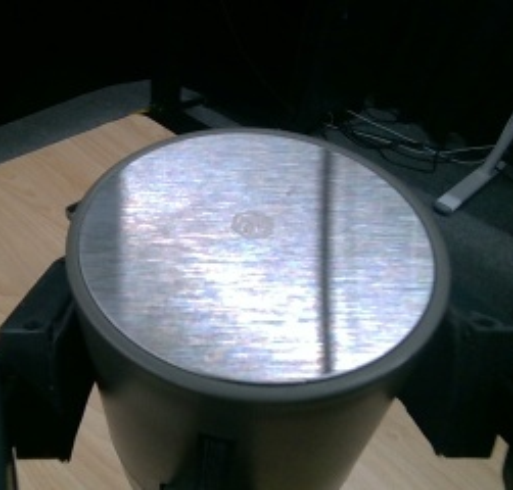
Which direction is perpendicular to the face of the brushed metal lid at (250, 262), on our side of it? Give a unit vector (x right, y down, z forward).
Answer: x=0.13, y=-0.68, z=-0.73
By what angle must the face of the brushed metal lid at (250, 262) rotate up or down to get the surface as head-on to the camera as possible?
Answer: turn it 41 degrees down
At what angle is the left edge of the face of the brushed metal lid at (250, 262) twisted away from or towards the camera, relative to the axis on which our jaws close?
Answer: 1 degree towards
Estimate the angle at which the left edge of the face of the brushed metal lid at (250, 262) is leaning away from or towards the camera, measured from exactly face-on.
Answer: 9 degrees towards
